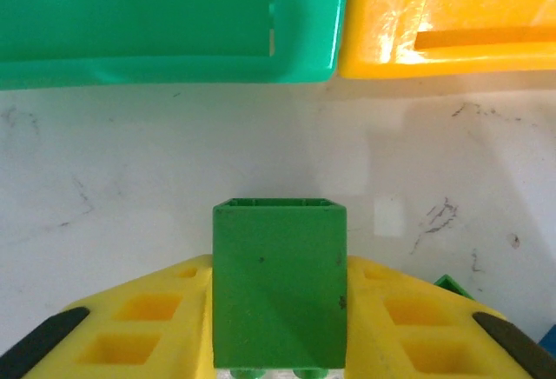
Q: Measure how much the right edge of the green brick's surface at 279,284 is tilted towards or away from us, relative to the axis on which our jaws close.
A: Away by 1 degree.
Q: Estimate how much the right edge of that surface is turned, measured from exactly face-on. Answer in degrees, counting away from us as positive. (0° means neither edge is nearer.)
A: 1
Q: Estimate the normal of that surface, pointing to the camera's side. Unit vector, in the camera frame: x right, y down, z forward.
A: [0.01, -0.02, -1.00]
